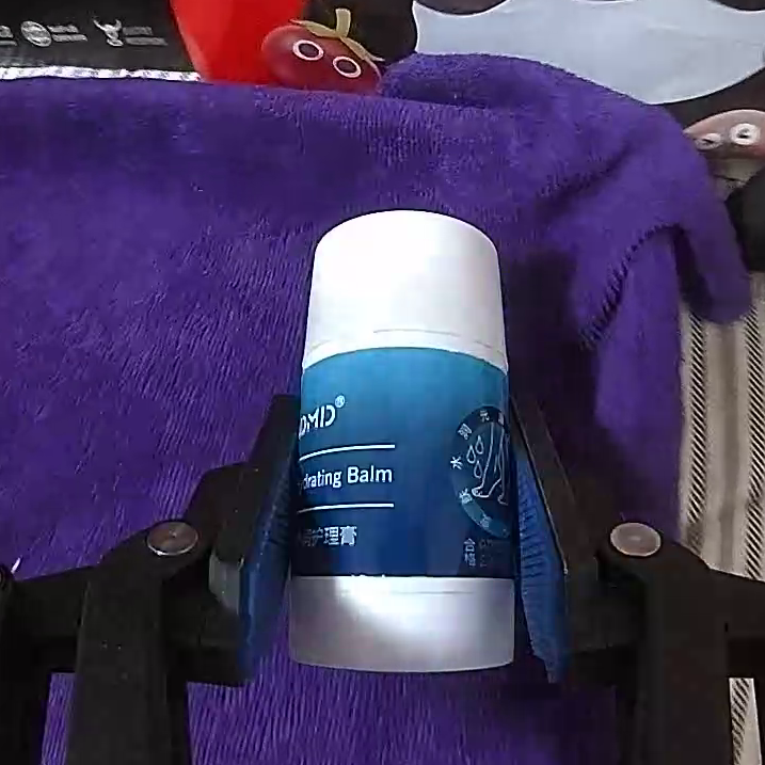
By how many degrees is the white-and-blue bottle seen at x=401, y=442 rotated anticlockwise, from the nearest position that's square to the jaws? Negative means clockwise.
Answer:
-1
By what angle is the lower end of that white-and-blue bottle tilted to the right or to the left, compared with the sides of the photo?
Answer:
1° left
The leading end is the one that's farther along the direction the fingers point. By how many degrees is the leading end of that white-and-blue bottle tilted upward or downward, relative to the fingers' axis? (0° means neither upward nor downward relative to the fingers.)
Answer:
46° up
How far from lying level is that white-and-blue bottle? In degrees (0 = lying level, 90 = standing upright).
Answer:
3°
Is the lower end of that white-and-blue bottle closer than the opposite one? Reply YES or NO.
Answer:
YES
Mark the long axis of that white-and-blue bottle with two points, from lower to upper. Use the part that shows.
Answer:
x=396, y=671 and x=405, y=210
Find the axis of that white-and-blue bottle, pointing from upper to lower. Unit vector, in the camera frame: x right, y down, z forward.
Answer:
[-0.03, 0.96, -0.29]
